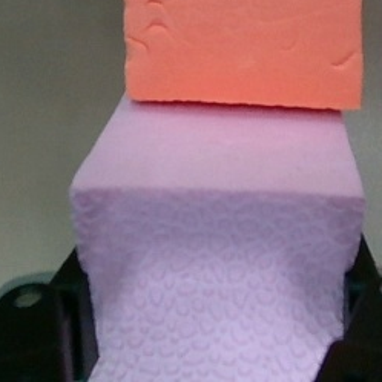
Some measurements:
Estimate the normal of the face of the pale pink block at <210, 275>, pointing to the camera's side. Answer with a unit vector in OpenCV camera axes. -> [-0.12, 0.47, -0.88]
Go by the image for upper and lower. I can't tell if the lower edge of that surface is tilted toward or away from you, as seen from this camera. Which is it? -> away
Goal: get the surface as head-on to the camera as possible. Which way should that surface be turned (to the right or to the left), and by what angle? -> turn it right by 6 degrees
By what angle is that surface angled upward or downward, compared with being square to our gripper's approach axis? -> down by 5 degrees
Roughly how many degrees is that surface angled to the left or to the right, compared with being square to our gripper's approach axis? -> left by 1 degree
